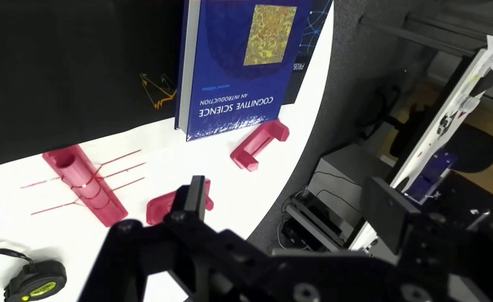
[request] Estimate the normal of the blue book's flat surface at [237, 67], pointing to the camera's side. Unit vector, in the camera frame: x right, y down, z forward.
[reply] [0.62, 0.55, -0.56]
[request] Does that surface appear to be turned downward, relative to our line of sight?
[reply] yes
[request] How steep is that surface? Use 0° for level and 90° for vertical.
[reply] 1 degree
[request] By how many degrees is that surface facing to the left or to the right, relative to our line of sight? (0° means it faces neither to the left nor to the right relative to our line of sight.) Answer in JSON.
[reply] {"direction": "right", "degrees": 41}
